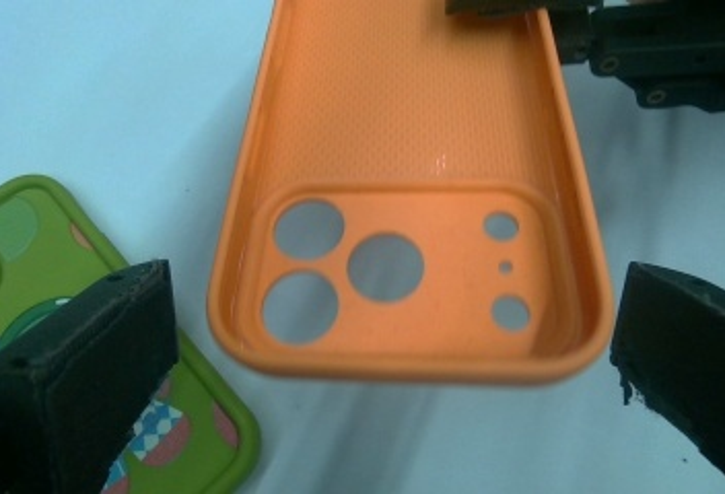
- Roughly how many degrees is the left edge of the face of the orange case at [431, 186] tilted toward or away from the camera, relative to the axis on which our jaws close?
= 3° away
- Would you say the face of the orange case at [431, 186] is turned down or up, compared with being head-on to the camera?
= up
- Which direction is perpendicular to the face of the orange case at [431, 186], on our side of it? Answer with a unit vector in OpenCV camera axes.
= (-0.03, -0.44, -0.90)
